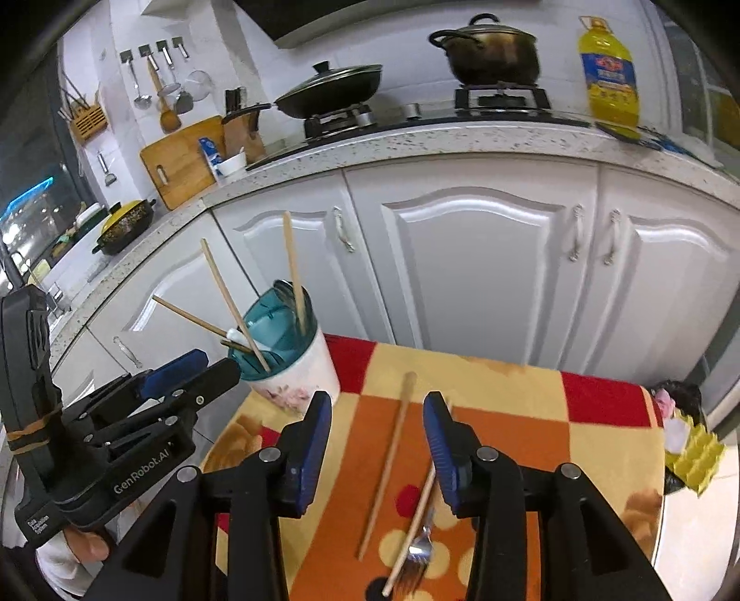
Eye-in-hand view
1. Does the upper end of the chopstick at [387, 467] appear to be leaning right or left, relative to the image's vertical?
Right.
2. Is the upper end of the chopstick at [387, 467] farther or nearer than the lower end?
Farther.
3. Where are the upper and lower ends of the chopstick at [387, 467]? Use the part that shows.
[412, 371] and [359, 560]
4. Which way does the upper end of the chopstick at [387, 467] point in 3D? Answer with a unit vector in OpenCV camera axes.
[0.28, -0.65, 0.71]
